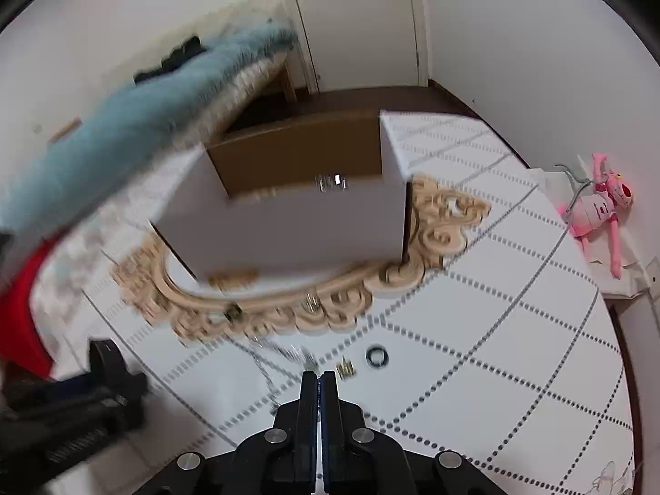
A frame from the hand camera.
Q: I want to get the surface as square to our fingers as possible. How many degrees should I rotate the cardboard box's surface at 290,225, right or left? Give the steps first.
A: Normal (right, down, forward): [-0.02, 0.73, -0.68]
Fingers: [-0.04, -0.04, 1.00]
Result: turn it right by 3 deg
